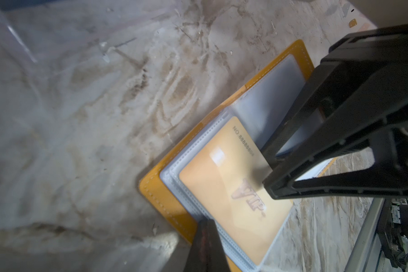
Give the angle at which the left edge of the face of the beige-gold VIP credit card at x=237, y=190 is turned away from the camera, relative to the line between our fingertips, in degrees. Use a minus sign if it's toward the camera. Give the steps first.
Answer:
Normal (right, down, forward): x=0.40, y=-0.08, z=-0.91
Line between the fingertips: x=1.00, y=0.00, z=0.00
Result: -24
